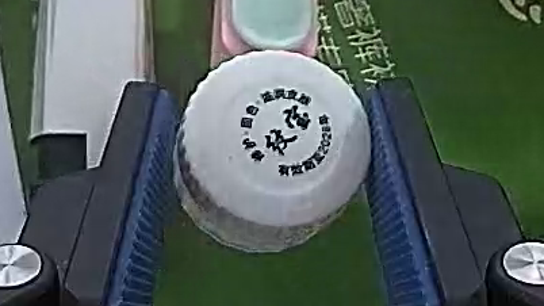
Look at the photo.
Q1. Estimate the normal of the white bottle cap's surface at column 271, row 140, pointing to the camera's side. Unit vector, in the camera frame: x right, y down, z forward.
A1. (0.12, -0.27, -0.96)

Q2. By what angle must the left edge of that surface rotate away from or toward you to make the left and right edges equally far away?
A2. Turn it 7° away from me

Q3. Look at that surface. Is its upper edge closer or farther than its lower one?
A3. Farther

